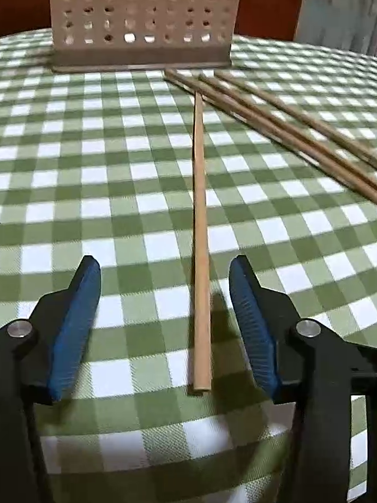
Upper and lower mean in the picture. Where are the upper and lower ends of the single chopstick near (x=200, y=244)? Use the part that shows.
(x=196, y=93) and (x=201, y=394)

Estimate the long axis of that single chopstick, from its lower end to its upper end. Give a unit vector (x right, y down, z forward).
x=0.01, y=-0.78, z=0.63

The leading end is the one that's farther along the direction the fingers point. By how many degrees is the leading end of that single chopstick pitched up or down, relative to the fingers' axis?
up by 24°

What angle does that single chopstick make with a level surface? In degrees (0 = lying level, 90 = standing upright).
1°

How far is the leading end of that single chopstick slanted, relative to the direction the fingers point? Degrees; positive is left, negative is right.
-4

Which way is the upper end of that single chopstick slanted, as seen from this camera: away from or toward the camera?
away

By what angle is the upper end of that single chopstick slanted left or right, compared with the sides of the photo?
left by 1°

